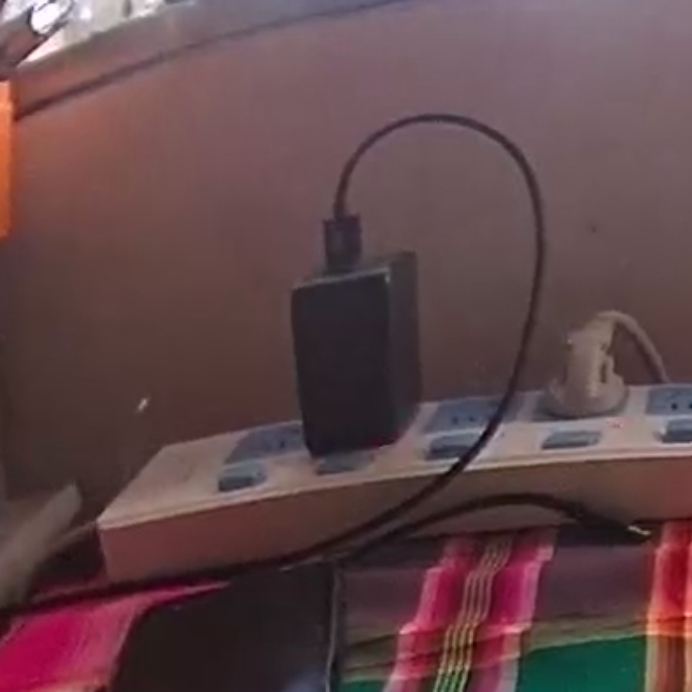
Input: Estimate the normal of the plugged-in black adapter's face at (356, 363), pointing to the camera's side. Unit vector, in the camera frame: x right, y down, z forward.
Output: (-0.23, 0.26, -0.94)
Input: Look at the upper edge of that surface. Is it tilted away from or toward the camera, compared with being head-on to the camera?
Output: Toward the camera
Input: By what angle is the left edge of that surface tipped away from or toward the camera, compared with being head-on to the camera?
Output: Away from the camera by 13 deg
